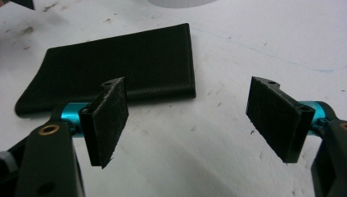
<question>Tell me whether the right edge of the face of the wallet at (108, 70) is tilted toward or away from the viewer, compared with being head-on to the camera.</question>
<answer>toward</answer>
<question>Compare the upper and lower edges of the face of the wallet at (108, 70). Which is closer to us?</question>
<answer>lower</answer>
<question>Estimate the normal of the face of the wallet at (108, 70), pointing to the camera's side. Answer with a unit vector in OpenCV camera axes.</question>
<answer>[-0.20, -0.55, -0.81]</answer>
